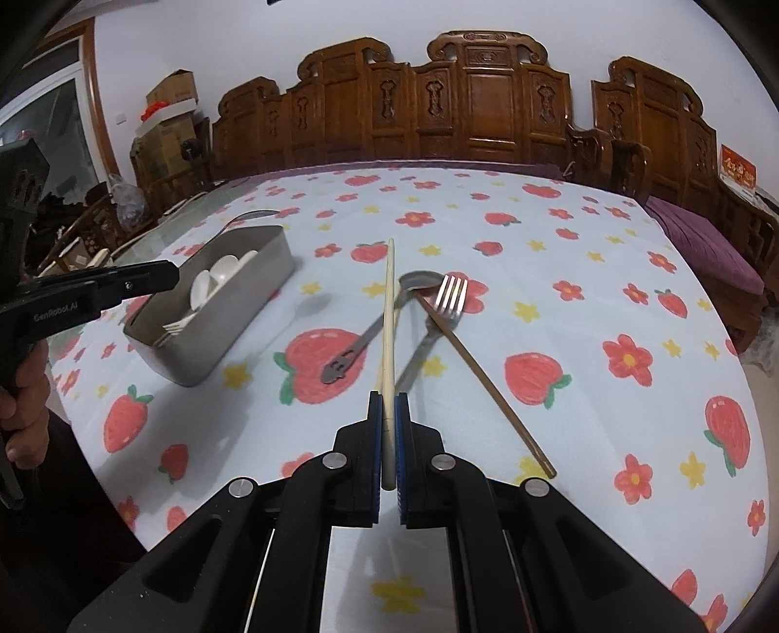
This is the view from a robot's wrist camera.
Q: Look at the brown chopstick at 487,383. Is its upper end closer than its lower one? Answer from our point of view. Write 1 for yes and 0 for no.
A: 0
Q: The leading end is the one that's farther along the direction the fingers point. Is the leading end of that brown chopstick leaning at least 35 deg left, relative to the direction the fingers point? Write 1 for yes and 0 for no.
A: 0
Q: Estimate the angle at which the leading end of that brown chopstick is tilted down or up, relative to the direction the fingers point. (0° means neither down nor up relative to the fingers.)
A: 28 deg up
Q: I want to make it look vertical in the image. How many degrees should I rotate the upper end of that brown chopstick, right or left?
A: turn it 37 deg right
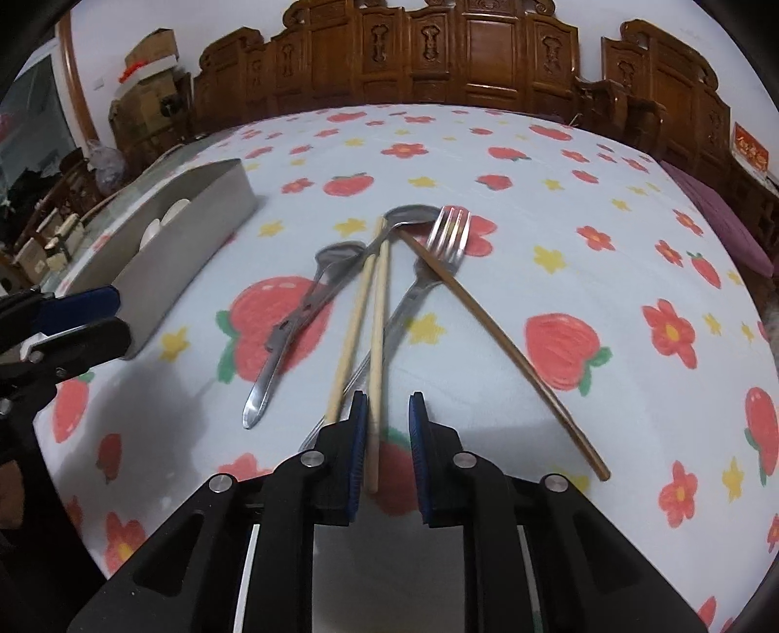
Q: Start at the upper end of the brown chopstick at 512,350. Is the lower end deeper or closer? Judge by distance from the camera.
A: closer
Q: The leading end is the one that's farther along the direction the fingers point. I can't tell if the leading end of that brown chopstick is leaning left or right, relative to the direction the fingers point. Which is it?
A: left
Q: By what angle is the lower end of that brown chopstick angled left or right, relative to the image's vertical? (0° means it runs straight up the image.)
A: 40 deg right
